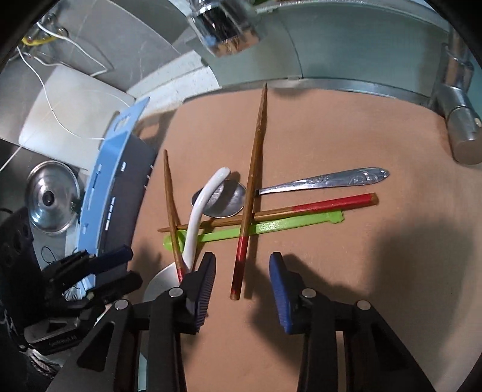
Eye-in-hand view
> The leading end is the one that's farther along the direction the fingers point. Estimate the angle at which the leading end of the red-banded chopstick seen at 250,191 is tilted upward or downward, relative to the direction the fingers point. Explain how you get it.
Ends: upper 266,83; lower 233,300
Axis, lower to upper (right, down, forward): (0.16, -0.94, 0.31)
Fingers: (0.00, -0.19, 0.98)
Result: 61 deg upward
